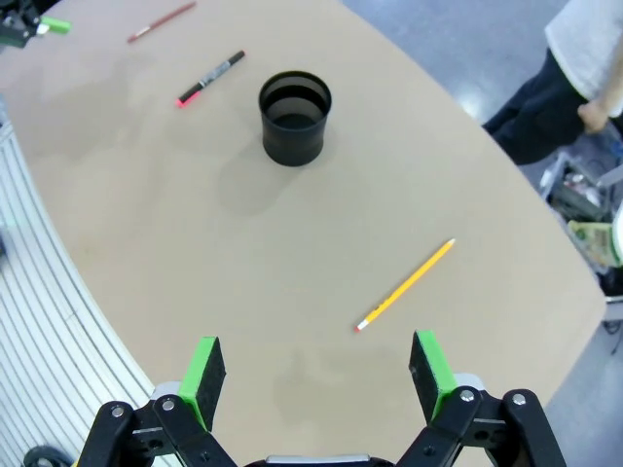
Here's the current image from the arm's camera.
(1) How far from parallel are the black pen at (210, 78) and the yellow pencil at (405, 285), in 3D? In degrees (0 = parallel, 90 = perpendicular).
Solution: 8 deg
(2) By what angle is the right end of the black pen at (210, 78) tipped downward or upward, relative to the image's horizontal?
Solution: 39 deg upward
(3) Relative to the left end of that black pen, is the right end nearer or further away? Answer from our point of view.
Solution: Further away
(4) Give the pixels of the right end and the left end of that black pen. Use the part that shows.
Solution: (243, 51) and (177, 105)
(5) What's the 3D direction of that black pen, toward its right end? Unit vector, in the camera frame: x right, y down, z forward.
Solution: [0.67, -0.71, 0.20]
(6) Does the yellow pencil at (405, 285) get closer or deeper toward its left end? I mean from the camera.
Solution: Closer
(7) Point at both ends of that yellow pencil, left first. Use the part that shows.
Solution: (355, 331) and (454, 239)
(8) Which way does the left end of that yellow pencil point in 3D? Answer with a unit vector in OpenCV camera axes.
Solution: [-0.76, 0.62, -0.18]
